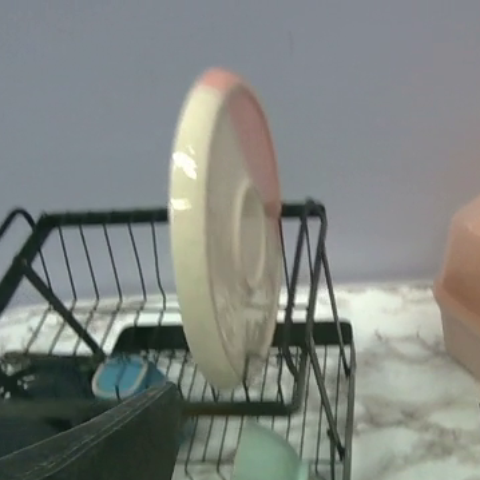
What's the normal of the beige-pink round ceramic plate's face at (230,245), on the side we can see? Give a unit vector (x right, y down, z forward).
(0.93, -0.05, -0.38)
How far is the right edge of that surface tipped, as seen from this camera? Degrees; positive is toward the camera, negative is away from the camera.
-67
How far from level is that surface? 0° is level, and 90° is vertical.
87°
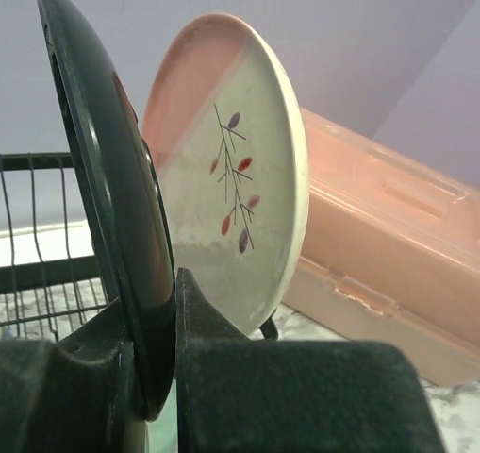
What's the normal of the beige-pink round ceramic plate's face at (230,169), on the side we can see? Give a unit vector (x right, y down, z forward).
(-0.85, 0.06, -0.53)
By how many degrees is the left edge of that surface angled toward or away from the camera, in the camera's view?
59° away
